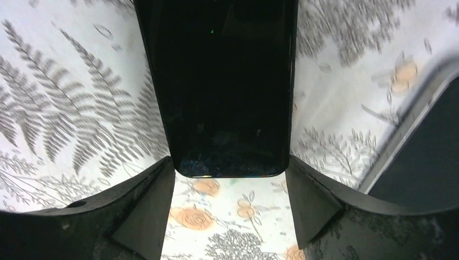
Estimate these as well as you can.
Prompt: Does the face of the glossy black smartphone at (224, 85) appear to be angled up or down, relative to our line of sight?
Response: down

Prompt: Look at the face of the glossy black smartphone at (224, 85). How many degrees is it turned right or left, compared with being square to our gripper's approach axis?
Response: 3° left

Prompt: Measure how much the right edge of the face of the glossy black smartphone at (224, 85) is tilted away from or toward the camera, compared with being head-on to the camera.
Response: 5° toward the camera

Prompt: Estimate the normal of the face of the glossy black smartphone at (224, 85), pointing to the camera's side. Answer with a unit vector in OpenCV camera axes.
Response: [-0.06, 0.45, -0.89]

